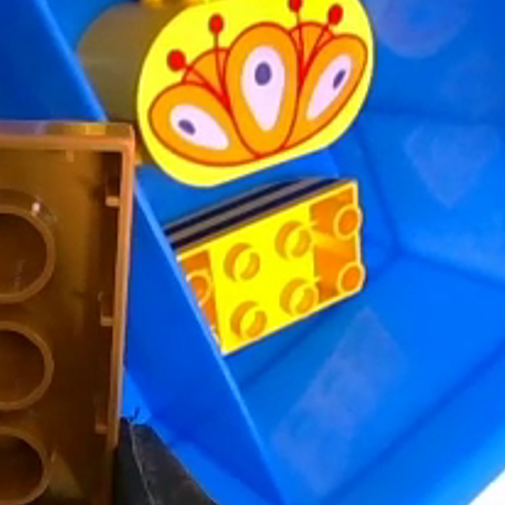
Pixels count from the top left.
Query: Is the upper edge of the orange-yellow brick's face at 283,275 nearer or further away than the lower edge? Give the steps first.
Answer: Normal (right, down, forward): [0.61, 0.23, -0.76]
Result: Nearer
